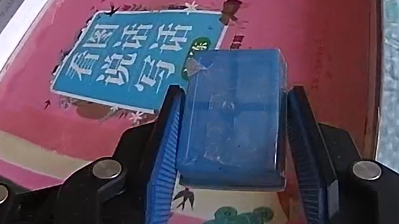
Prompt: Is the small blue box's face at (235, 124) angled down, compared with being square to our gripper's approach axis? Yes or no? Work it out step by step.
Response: Normal (right, down, forward): [-0.16, -0.23, -0.96]
Fingers: [0.09, -0.52, 0.85]
Result: no

